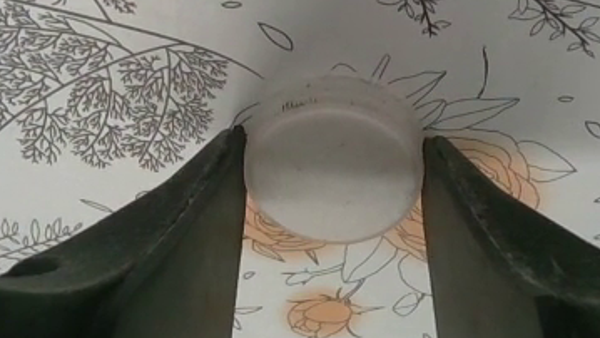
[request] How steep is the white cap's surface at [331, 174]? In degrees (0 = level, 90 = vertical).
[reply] 5°.
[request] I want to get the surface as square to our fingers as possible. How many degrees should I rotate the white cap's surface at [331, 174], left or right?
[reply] 0°.
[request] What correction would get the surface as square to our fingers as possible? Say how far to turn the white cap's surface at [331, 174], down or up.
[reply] Turn it 22° down.
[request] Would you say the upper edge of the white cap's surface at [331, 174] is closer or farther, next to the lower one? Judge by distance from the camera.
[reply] Closer.
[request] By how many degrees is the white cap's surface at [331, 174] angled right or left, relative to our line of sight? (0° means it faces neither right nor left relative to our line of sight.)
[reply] 2° left.
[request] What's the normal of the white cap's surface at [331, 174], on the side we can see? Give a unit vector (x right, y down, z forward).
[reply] x=-0.06, y=0.60, z=-0.80
